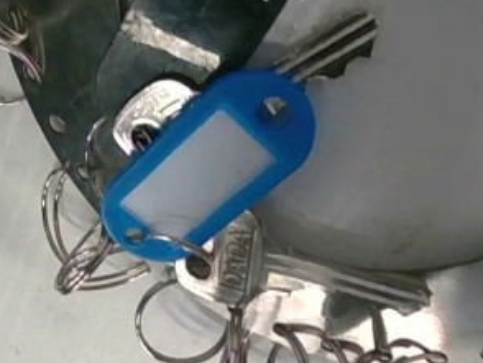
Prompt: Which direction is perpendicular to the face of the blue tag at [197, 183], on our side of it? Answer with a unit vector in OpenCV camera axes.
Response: (-0.14, 0.51, -0.85)

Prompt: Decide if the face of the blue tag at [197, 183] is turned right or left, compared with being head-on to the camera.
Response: Left

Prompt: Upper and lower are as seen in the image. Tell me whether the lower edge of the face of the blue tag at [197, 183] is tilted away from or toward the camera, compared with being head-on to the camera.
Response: Away

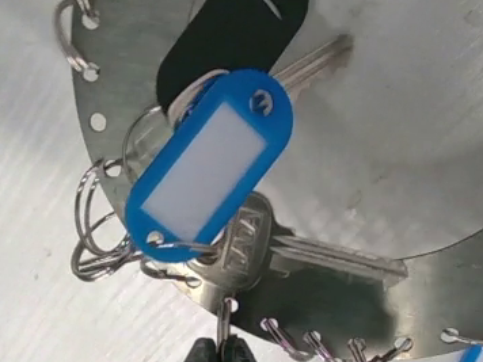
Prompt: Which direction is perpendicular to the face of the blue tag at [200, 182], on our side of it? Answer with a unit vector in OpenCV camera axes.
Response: (0.26, 0.15, -0.95)

